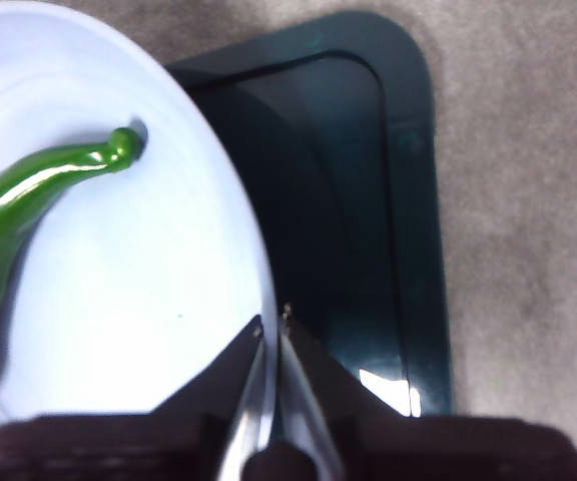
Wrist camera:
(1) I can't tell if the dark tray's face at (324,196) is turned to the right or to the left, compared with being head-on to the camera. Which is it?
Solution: Left.
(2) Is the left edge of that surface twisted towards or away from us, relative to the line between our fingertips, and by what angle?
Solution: 26 degrees away.
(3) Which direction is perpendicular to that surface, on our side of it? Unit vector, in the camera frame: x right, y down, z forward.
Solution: x=-0.39, y=0.09, z=-0.92
